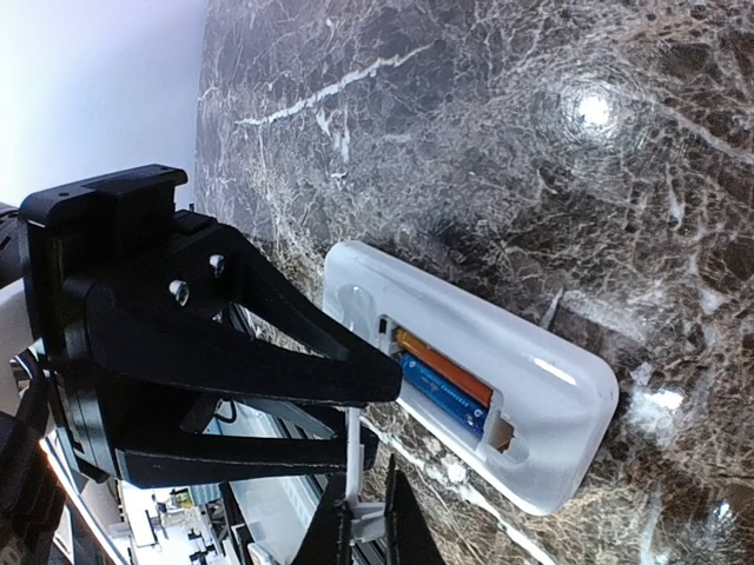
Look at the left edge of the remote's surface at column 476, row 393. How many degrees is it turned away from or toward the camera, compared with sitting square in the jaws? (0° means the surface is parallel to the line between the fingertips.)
Away by 57°.
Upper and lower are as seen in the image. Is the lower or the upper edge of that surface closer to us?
Upper.
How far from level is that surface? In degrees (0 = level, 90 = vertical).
1°.
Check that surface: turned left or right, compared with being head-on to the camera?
Left.
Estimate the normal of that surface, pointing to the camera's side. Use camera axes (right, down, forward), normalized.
(-0.82, 0.10, -0.56)
